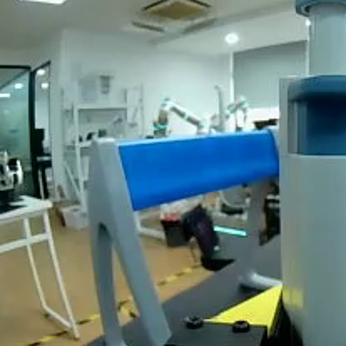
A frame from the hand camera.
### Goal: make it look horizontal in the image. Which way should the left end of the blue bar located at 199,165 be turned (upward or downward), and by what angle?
Turn it 8° up.

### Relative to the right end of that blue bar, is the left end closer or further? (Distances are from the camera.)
Closer.

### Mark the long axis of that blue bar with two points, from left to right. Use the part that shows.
122,177 and 277,154

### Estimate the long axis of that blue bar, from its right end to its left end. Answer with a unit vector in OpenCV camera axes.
(-0.80, 0.12, -0.59)

